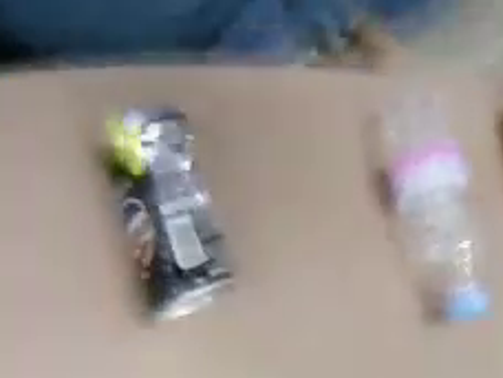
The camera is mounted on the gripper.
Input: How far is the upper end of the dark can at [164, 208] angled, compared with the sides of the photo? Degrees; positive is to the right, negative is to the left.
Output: -14
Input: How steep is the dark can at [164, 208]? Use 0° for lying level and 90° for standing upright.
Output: 2°
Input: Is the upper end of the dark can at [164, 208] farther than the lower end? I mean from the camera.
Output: Yes
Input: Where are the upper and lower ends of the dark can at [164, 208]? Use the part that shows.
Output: [141, 106] and [192, 310]
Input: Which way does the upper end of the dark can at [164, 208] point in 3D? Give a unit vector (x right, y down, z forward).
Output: x=-0.29, y=-0.93, z=0.22
